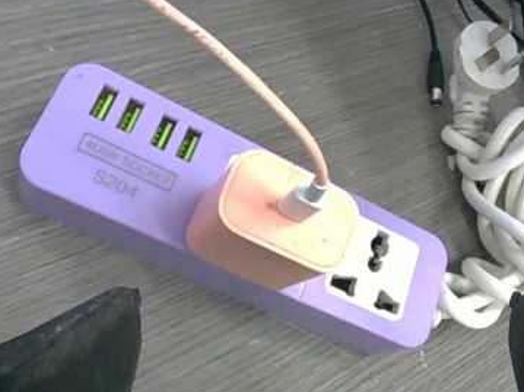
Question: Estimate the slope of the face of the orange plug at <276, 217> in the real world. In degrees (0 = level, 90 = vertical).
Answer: 9°

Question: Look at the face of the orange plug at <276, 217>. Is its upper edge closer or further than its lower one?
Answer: further

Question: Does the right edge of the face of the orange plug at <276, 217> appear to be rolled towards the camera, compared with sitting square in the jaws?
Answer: no

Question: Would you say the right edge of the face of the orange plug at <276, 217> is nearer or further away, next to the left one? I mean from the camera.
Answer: further away

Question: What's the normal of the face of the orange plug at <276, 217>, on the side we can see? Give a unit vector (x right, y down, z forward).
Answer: (0.28, -0.26, -0.92)

